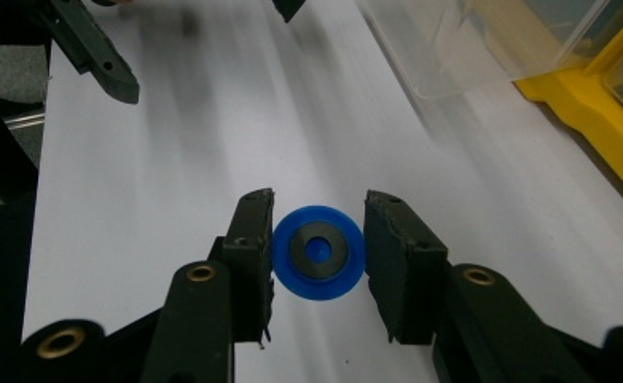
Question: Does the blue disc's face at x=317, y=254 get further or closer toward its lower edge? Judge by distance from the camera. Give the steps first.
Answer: Normal (right, down, forward): x=0.07, y=-0.37, z=-0.93
Result: closer

